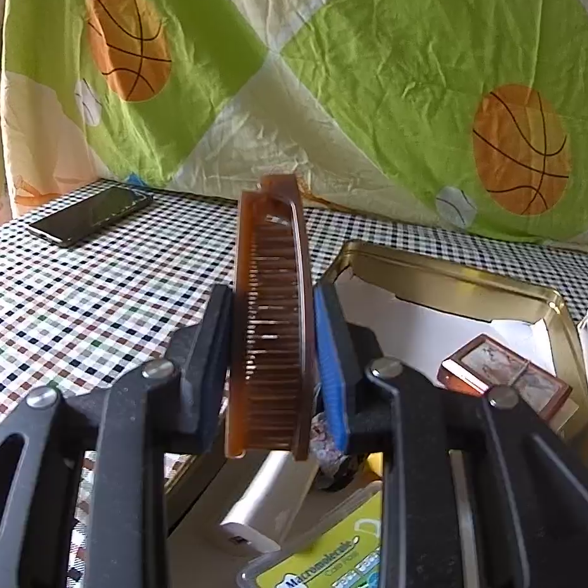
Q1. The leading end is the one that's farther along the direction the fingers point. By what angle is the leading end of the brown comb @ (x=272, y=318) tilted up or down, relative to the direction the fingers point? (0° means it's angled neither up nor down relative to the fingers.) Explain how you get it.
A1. Ends: upper (x=270, y=175); lower (x=274, y=459)
Axis, lower to upper (right, down, forward): x=-0.04, y=-0.93, z=0.37
Fingers: x=-0.06, y=-0.49, z=0.87
Result: 39° up

